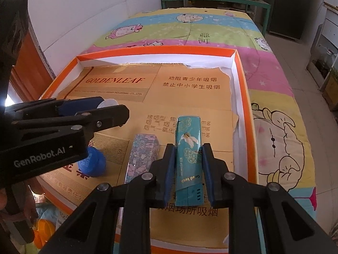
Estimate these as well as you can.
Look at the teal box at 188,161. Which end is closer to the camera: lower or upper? The lower end.
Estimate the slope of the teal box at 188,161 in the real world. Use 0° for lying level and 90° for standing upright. 6 degrees.
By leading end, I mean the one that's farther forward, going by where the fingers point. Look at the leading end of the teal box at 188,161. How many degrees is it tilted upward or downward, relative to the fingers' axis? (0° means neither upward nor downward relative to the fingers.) 42 degrees upward.
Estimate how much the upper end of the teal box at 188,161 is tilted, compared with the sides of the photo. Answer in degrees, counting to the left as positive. 0
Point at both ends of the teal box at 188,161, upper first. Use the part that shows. 188,116 and 189,206
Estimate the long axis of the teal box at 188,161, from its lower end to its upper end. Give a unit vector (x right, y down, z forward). x=0.06, y=-0.89, z=0.44
